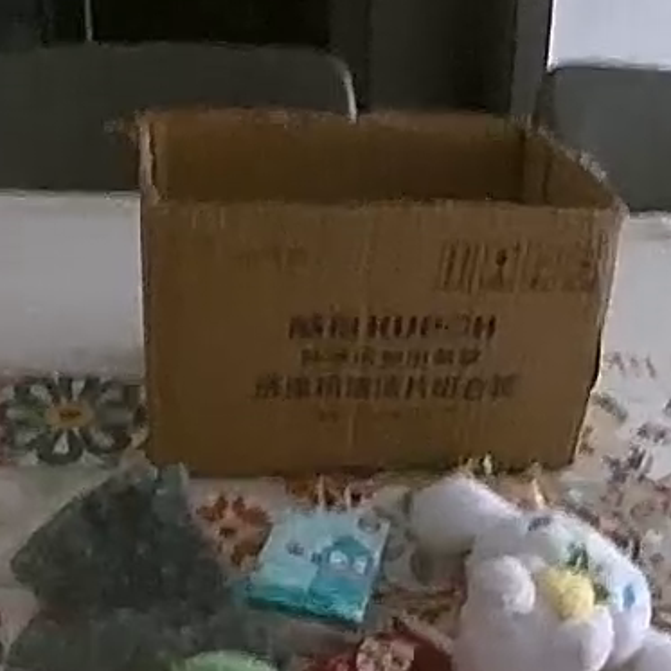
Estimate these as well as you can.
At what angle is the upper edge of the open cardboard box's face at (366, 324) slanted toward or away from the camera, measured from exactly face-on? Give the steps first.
Normal (right, down, forward): (0.14, 0.49, -0.86)
Result: Toward the camera by 29 degrees.
